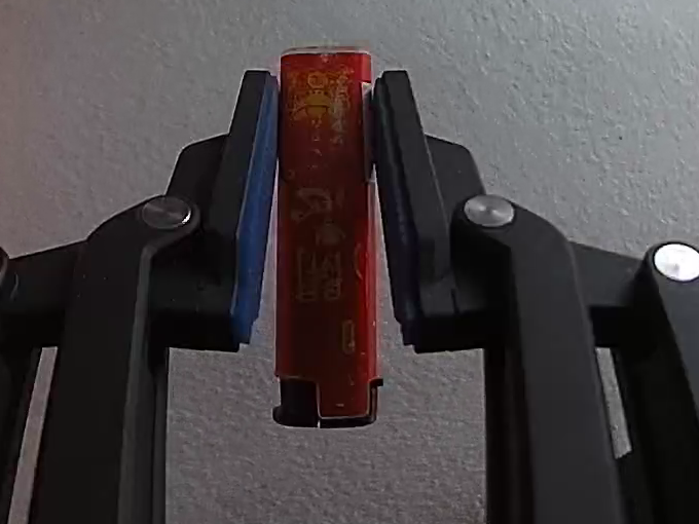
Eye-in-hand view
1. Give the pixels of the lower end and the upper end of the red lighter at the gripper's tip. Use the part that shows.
(x=329, y=427) and (x=324, y=50)
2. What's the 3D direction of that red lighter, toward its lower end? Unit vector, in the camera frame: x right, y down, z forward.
(0.02, 1.00, -0.05)
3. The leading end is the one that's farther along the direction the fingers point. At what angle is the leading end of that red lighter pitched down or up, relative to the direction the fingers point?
Up by 42°
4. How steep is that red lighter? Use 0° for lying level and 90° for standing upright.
8°
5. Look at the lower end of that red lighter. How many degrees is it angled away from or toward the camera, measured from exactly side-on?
Toward by 5°
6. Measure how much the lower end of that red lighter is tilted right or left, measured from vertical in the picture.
Right by 1°
